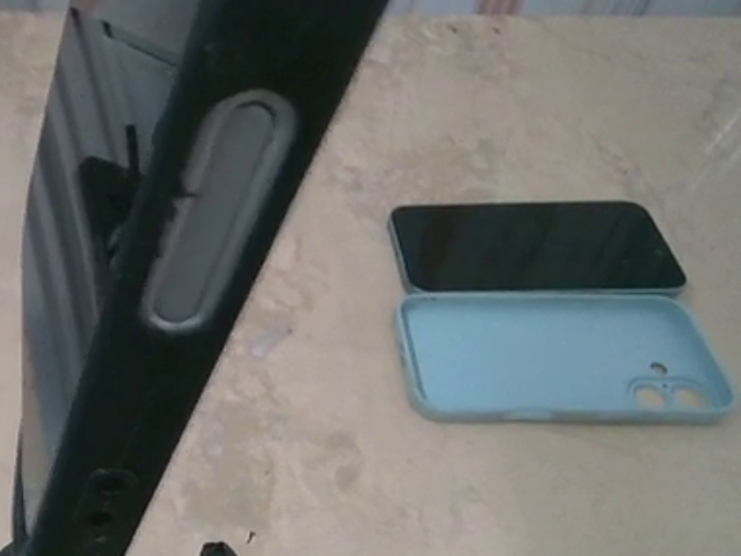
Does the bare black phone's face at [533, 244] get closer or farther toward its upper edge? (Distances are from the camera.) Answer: farther
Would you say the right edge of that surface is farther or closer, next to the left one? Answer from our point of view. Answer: farther
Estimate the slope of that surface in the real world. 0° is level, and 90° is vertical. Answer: 1°
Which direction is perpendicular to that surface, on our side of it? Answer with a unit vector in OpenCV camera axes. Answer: [0.19, -0.66, -0.73]
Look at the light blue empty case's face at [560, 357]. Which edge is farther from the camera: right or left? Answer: right
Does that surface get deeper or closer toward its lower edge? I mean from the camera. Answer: closer
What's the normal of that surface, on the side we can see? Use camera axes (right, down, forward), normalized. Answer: [0.20, -0.65, -0.73]
